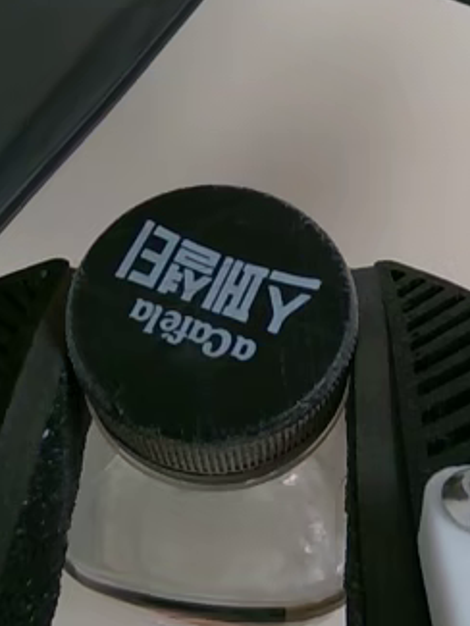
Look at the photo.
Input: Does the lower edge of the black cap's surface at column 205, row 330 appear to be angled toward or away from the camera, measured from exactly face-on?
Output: Toward the camera.
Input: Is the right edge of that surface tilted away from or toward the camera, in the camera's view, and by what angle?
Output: Toward the camera by 4 deg.
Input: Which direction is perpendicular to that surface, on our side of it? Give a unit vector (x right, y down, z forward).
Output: [-0.03, -0.45, -0.89]
